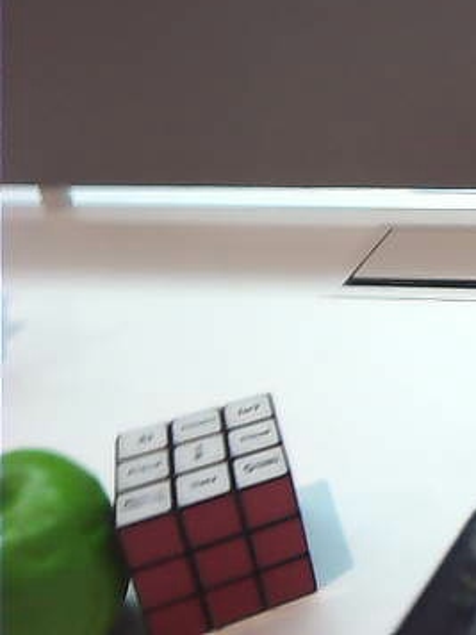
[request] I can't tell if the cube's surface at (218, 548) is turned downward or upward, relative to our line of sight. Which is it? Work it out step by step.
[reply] Normal (right, down, forward): (0.09, 0.45, -0.89)
Result: down
